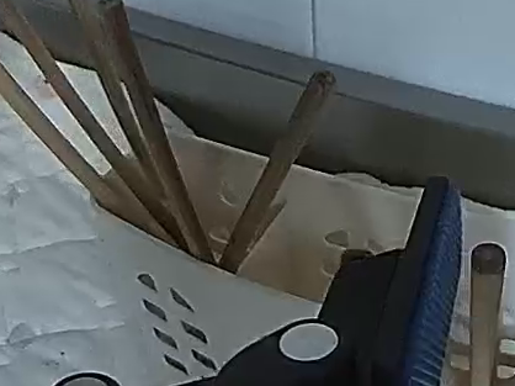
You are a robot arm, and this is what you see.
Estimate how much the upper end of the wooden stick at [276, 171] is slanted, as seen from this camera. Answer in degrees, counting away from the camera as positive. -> -50
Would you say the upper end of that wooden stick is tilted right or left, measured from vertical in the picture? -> right
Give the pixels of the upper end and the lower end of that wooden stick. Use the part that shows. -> [327, 71] and [227, 271]
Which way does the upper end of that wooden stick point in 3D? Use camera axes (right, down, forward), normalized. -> (0.29, -0.57, -0.77)
